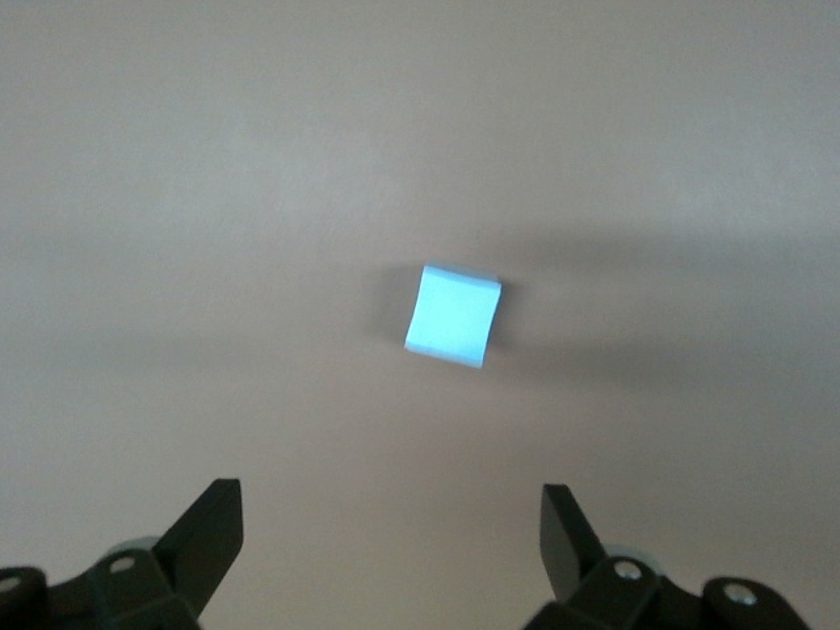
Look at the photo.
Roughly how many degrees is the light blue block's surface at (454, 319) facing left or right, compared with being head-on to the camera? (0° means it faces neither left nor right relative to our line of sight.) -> 5 degrees left
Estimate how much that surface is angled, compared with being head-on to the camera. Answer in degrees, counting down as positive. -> 10
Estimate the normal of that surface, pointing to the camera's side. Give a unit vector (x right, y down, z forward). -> [-0.15, 0.16, -0.98]
